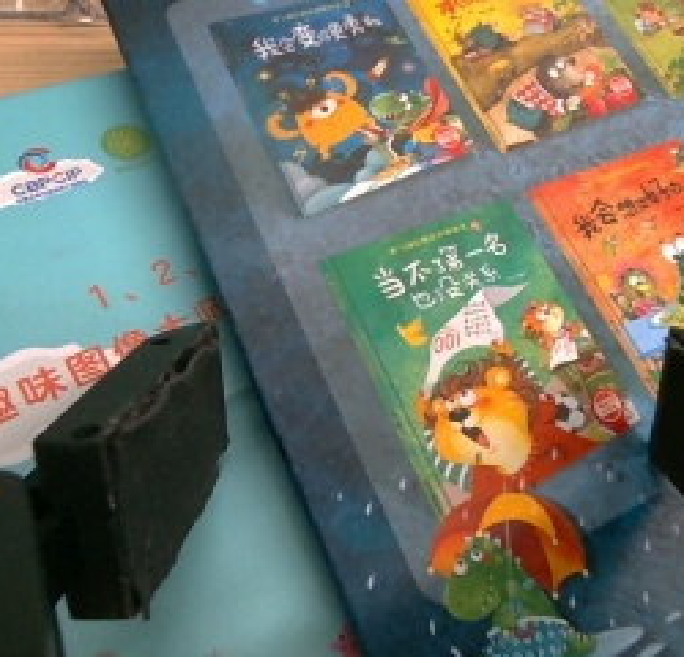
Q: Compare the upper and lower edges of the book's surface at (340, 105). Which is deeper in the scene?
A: Upper.
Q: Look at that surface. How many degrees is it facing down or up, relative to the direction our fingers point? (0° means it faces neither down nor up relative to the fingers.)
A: Up by 41°.
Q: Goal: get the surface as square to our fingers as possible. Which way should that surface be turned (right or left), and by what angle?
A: Turn it left by 6°.
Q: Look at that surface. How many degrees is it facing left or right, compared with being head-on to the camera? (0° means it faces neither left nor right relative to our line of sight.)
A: Right by 1°.
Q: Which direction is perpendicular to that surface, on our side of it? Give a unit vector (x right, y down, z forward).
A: [0.01, -0.40, -0.92]
